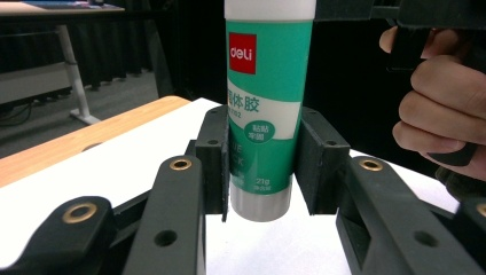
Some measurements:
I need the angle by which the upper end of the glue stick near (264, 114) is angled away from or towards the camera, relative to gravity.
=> Away by 5°
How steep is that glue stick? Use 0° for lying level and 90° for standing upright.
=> 84°
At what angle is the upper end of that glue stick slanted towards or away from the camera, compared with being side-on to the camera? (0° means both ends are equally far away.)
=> Towards by 24°
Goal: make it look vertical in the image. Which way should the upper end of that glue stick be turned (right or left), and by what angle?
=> Turn it left by 4°
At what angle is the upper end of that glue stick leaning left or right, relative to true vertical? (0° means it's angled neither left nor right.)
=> Left by 4°
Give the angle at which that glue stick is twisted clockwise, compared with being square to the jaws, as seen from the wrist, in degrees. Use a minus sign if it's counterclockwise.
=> 1
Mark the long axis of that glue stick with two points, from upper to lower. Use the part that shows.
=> (271, 0) and (257, 220)
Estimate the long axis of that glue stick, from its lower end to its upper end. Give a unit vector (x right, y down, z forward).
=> x=0.02, y=-0.90, z=-0.43
